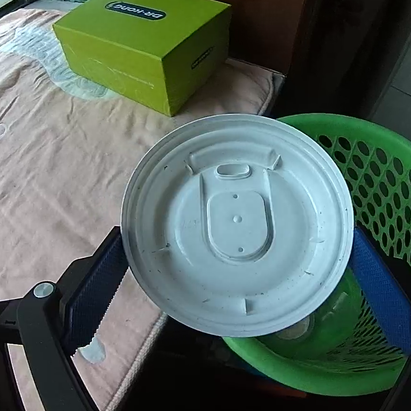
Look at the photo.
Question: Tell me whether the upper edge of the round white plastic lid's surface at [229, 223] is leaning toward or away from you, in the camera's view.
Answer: Away from me.

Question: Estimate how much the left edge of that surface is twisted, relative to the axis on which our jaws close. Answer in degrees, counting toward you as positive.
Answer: 0

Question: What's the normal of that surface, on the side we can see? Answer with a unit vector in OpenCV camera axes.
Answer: (-0.08, -0.34, -0.94)

